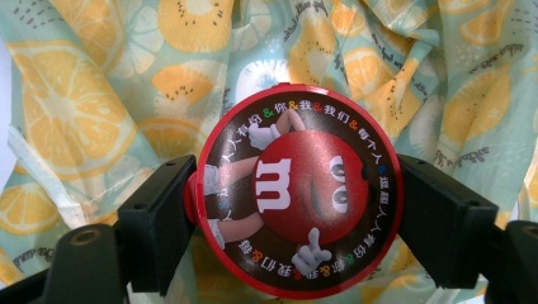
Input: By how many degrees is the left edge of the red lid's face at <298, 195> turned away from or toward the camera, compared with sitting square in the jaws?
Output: Toward by 4°.
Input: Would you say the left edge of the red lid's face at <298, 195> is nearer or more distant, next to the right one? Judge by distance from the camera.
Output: Nearer.
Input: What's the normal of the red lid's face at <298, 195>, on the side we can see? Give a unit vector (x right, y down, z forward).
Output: x=0.07, y=-0.04, z=-1.00
